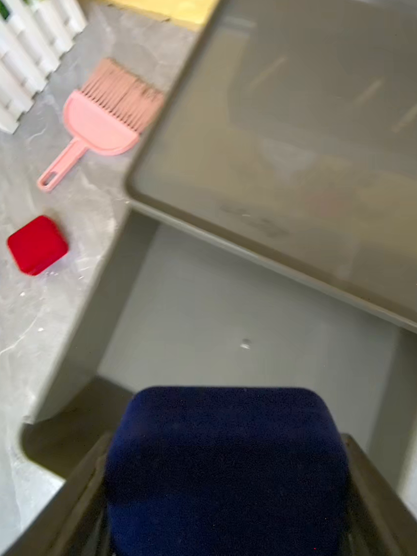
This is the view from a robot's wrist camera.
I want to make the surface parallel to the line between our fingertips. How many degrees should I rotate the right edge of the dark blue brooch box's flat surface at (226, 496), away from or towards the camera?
Turn it towards the camera by 2°.
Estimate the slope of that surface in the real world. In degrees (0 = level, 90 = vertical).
16°.
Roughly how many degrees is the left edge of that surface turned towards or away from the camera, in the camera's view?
Towards the camera by 3°.
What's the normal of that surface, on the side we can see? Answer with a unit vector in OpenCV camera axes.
(0.00, 0.04, -1.00)
